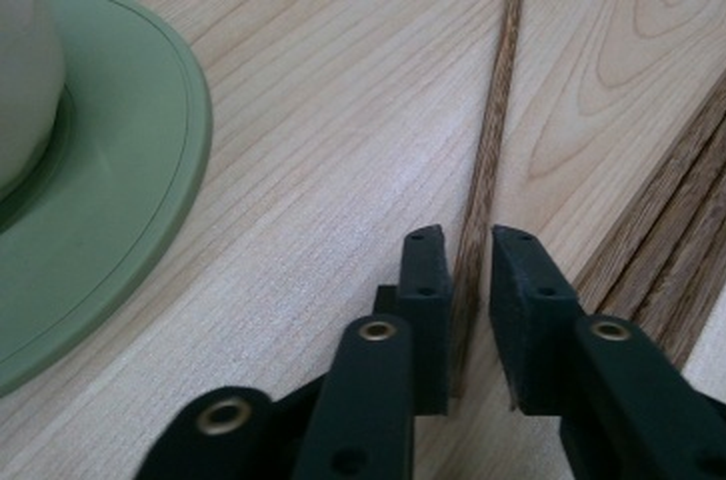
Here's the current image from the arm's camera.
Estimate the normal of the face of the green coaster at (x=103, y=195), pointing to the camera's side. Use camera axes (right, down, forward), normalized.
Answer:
[-0.11, -0.42, -0.90]
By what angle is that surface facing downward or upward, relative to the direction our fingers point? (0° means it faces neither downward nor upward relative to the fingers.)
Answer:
Up by 42°
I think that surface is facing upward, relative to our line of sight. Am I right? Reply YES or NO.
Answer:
YES
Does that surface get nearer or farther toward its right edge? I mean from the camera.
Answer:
Nearer
